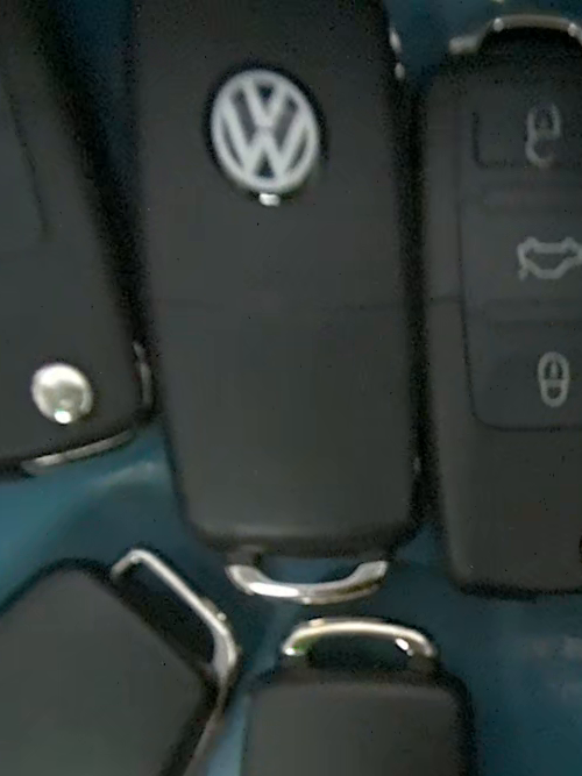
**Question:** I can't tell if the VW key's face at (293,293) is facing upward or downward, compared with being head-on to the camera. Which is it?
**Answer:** Up.

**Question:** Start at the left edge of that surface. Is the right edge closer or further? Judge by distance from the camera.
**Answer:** Closer.

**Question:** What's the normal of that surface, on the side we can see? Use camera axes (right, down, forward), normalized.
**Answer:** [-0.17, -0.14, -0.98]

